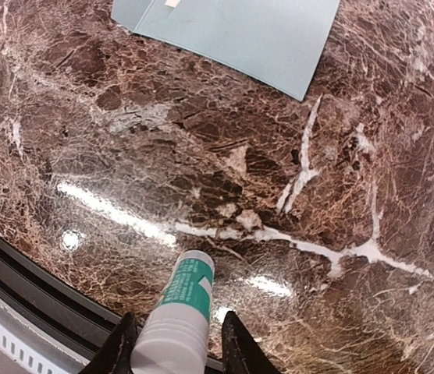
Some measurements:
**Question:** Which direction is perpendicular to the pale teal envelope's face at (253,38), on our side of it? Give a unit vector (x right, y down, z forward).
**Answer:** [-0.03, 0.08, -1.00]

